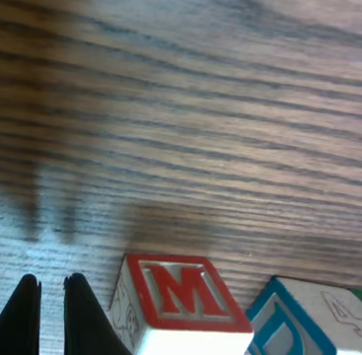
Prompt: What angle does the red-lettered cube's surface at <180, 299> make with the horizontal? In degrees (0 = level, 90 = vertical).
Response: 90 degrees

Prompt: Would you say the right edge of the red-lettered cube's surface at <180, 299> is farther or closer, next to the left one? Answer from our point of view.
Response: farther

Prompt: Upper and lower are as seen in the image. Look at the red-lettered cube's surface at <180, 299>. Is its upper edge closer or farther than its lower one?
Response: farther

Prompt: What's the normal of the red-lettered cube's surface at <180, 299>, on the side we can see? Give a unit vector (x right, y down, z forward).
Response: x=0.22, y=-0.88, z=-0.41

